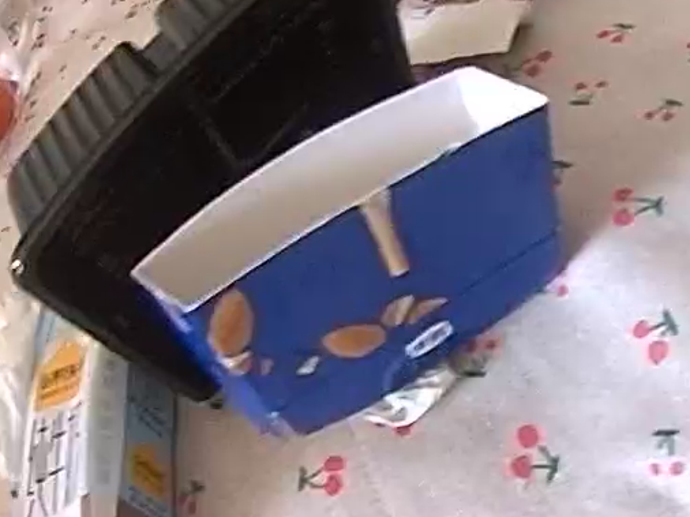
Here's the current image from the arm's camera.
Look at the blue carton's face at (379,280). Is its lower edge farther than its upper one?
yep
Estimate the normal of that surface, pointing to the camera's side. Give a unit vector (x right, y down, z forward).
[0.37, 0.66, -0.65]
